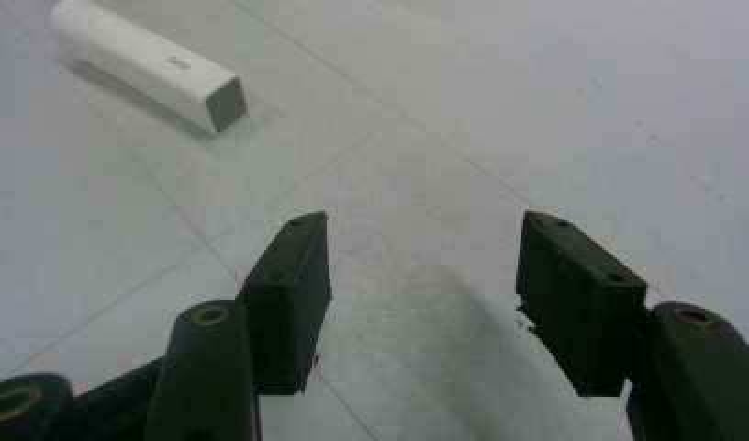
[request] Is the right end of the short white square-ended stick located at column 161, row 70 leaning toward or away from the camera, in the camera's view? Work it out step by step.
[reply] Ends: right column 246, row 112; left column 50, row 15
Axis, left to right (right, down, forward): x=0.86, y=0.45, z=-0.25
Result: toward the camera
